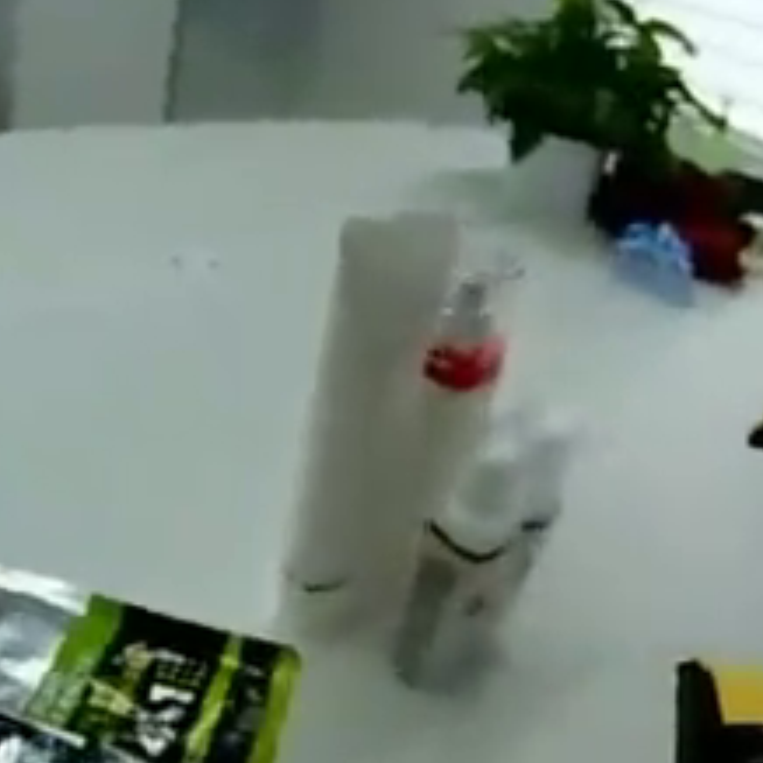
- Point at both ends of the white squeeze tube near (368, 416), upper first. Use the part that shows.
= (395, 207) and (335, 624)
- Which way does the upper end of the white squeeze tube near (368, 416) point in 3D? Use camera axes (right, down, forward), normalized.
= (0.13, -0.86, -0.49)
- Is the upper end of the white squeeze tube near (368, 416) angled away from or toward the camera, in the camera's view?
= toward the camera
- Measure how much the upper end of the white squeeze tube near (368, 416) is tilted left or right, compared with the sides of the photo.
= 8 degrees right
